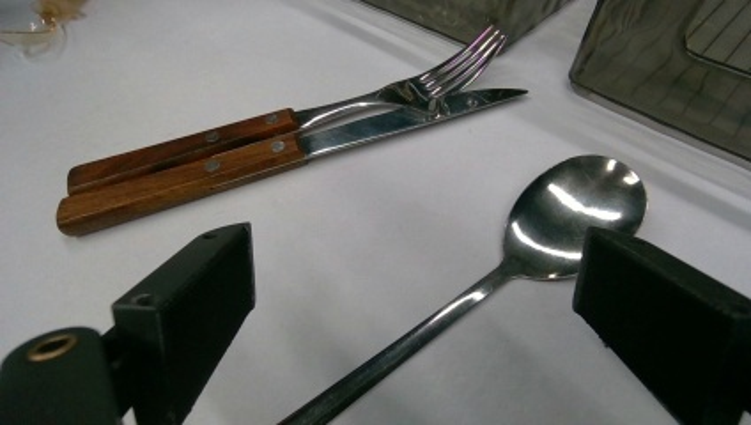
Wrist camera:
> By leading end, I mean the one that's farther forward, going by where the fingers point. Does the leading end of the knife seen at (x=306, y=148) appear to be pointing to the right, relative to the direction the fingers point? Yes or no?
yes
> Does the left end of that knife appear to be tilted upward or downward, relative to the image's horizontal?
down
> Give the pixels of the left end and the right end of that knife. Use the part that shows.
(x=55, y=219) and (x=524, y=86)
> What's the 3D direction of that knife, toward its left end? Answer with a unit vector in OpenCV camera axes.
(-0.93, 0.30, -0.19)
